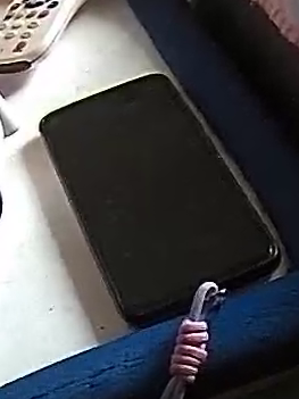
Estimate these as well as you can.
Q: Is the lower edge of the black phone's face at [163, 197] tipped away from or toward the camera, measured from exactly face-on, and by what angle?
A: 45 deg toward the camera
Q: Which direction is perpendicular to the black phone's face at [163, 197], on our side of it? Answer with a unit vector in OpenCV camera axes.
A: (-0.16, -0.70, -0.70)
